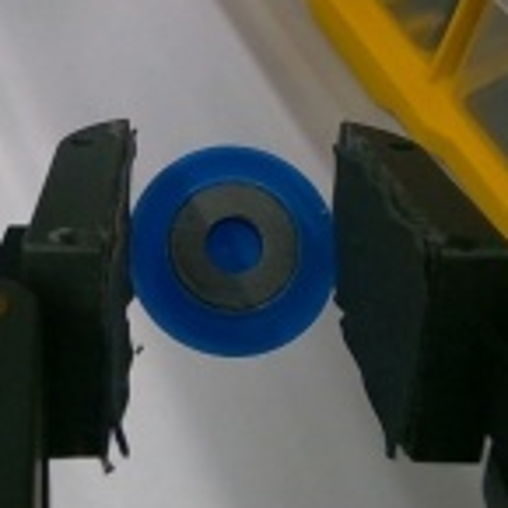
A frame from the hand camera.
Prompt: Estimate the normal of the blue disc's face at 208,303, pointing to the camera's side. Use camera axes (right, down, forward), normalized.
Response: (0.05, -0.02, -1.00)

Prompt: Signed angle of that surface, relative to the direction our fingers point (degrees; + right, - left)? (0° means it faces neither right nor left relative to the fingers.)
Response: -6

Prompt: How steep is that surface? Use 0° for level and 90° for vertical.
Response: 20°

